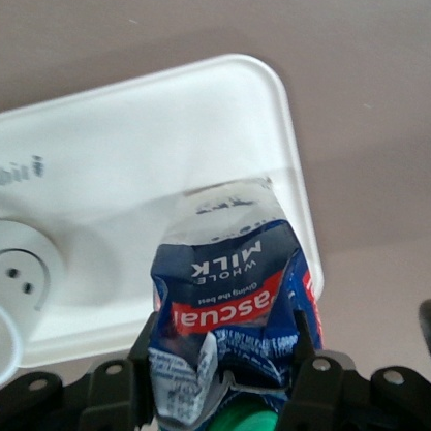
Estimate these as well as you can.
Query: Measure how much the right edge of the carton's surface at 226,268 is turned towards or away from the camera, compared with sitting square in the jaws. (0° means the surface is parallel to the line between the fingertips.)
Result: 9° towards
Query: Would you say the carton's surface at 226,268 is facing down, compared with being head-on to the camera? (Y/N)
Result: N
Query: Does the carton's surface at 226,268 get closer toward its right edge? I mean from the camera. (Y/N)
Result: Y
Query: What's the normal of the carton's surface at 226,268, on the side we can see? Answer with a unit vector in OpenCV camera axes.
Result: x=-0.20, y=-0.88, z=-0.43
